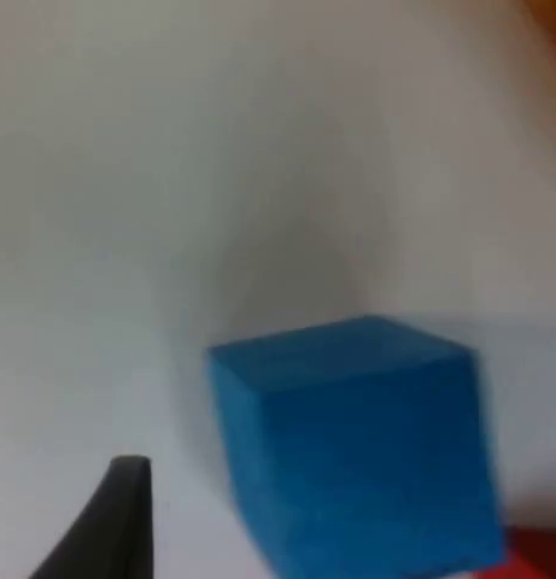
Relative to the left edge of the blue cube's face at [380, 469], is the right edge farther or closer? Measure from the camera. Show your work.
Normal (right, down, forward): x=0.26, y=0.07, z=-0.96
Result: farther
